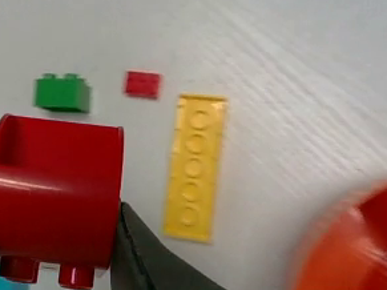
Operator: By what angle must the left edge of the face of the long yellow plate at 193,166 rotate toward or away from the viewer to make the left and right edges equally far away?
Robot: Turn it toward the viewer by 6 deg
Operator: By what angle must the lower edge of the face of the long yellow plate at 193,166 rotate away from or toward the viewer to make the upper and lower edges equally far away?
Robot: Turn it away from the viewer by 3 deg
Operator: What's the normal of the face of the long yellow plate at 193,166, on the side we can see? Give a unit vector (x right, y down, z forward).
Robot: x=-0.11, y=-0.09, z=-0.99
